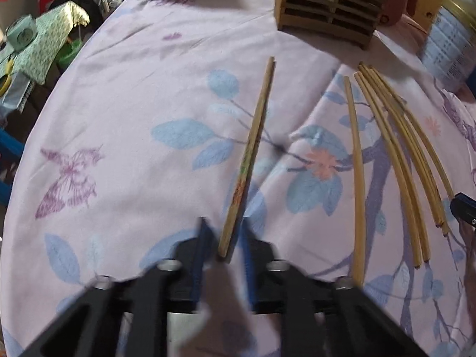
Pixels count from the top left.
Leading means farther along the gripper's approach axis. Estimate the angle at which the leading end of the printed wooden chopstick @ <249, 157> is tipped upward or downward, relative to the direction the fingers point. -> 48° upward
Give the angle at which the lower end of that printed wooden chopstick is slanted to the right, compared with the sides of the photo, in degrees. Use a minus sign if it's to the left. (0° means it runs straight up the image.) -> -14
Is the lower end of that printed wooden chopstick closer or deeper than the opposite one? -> Closer
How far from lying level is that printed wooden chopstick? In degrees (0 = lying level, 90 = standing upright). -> 0°
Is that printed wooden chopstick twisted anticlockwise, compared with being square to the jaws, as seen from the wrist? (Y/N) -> N
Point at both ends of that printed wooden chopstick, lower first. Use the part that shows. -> <222, 258> and <273, 57>
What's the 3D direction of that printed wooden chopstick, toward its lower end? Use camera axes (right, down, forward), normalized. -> (-0.24, 0.88, -0.41)
